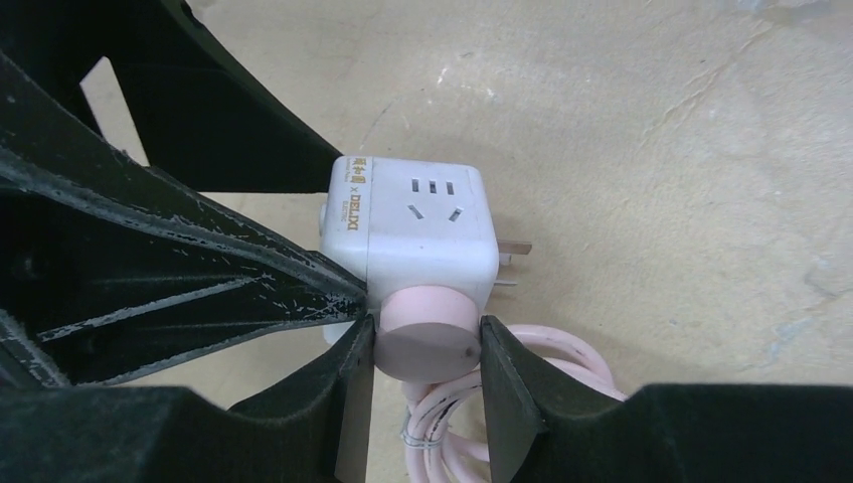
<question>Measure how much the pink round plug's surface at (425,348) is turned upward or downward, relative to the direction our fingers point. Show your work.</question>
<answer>Normal (right, down, forward): [0.01, 0.54, -0.84]
Fingers: [0.01, -0.72, 0.70]
Result: 13 degrees upward.</answer>
